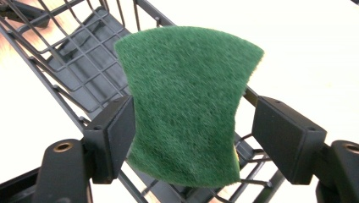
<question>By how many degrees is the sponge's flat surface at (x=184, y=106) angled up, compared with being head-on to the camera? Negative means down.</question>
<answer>-20</answer>
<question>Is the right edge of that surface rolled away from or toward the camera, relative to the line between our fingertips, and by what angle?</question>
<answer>Toward by 8 degrees</answer>
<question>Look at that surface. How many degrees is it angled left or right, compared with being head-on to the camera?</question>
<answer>Left by 7 degrees</answer>
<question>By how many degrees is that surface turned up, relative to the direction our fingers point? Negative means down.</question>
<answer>0</answer>
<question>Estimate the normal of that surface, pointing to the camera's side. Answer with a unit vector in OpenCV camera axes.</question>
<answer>[-0.13, 0.31, -0.94]</answer>
